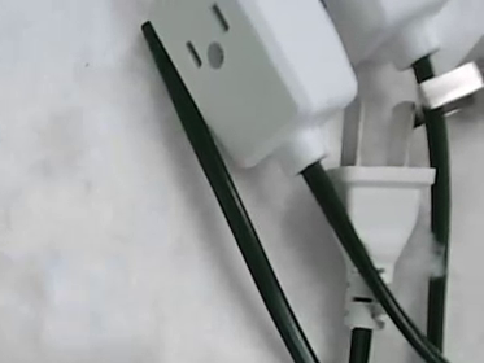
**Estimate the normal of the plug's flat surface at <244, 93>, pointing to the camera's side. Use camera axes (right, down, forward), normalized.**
x=-0.60, y=0.33, z=-0.73

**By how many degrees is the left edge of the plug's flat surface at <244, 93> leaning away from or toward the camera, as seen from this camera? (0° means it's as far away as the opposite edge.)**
Away from the camera by 38 degrees.

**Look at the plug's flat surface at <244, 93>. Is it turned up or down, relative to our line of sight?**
Down.

